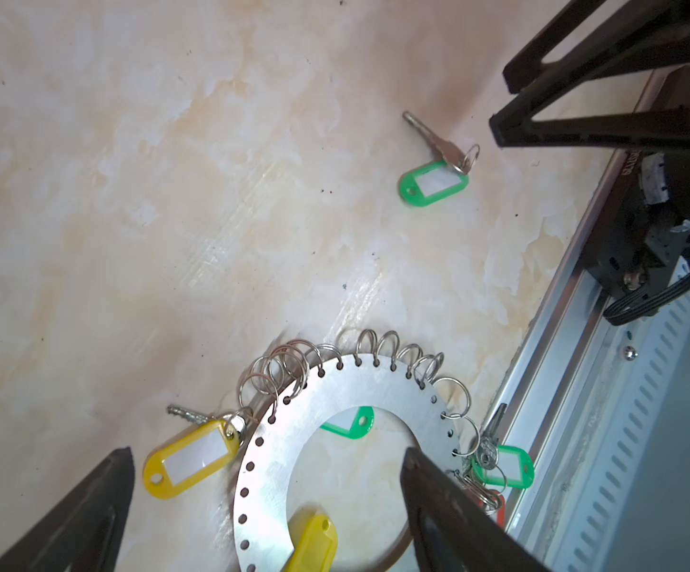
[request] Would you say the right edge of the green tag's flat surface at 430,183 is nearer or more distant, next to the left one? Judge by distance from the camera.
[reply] more distant
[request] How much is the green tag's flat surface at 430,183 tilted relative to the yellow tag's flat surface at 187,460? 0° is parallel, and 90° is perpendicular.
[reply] 3 degrees
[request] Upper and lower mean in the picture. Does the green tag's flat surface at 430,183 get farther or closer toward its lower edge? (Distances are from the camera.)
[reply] closer
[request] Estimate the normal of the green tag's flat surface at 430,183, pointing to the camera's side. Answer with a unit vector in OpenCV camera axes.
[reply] x=0.44, y=-0.09, z=-0.89
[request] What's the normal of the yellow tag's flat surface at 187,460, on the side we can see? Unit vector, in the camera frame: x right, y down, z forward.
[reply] x=0.46, y=-0.03, z=-0.89
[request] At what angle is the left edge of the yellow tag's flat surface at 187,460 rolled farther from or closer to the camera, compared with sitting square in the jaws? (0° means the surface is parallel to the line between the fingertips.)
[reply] closer by 13 degrees
